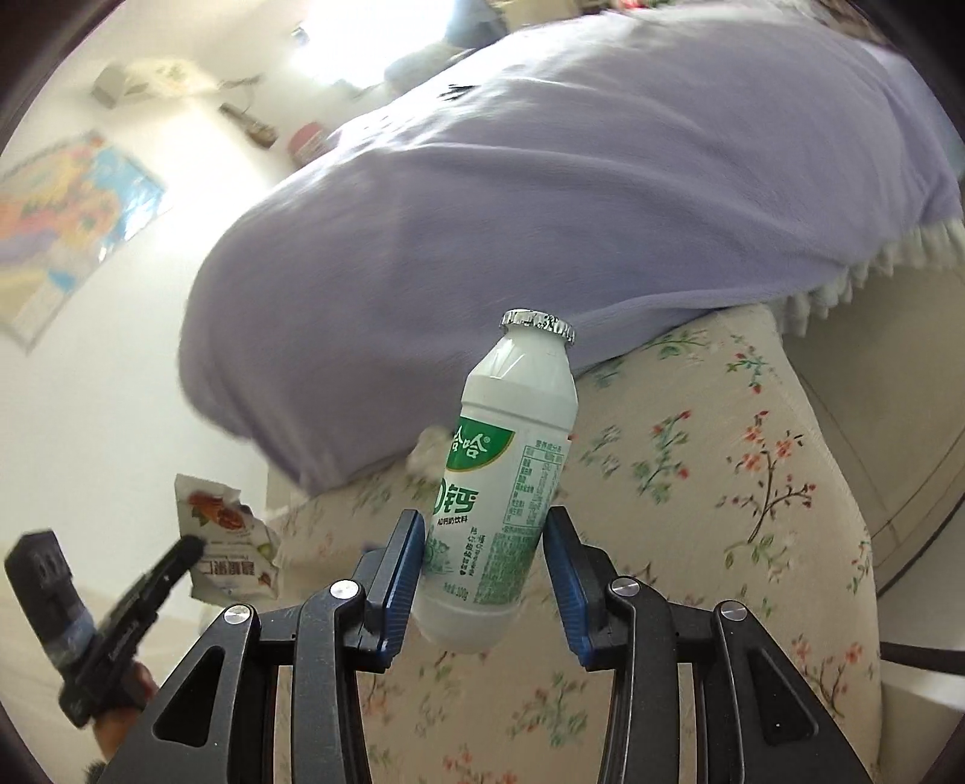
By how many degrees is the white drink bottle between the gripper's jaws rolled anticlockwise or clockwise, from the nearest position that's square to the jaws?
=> Clockwise by 13°.
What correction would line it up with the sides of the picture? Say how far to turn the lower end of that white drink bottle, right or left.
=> Turn it right by 14°.
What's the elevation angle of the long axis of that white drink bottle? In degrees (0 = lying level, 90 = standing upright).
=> 17°.
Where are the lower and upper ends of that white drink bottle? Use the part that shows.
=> [454, 651] and [538, 312]
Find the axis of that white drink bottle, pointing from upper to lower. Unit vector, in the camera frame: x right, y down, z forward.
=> [-0.23, 0.97, -0.04]
